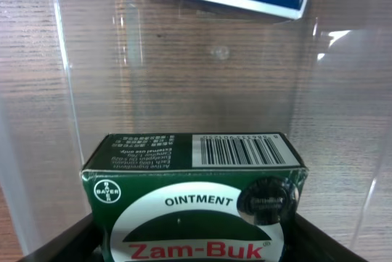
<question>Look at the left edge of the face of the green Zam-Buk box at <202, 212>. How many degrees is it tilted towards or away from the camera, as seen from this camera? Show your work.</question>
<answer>Normal (right, down, forward): (0.00, 0.36, -0.93)
Result: 2° towards the camera</answer>
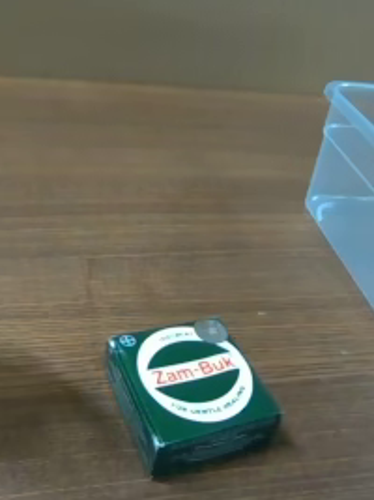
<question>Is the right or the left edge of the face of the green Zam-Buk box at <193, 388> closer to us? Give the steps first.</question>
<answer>Normal (right, down, forward): (0.20, -0.73, -0.65)
Result: the left edge</answer>
